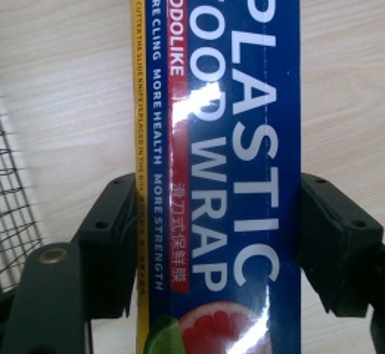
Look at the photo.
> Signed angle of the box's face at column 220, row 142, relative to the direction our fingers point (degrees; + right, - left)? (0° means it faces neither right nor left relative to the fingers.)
13
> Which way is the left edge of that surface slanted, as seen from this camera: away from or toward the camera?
toward
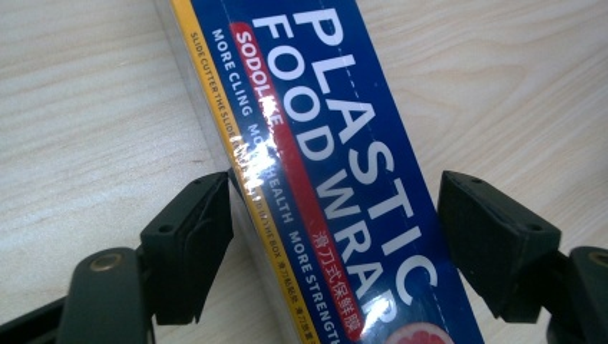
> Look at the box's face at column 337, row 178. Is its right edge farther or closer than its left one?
farther
